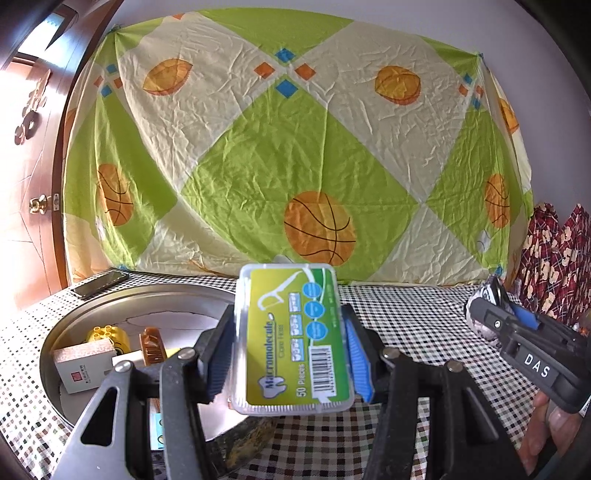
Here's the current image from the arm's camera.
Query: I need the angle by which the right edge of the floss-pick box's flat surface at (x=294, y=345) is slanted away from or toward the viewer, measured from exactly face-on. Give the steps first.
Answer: Normal (right, down, forward): [0.06, -0.67, -0.74]
Result: away by 3 deg
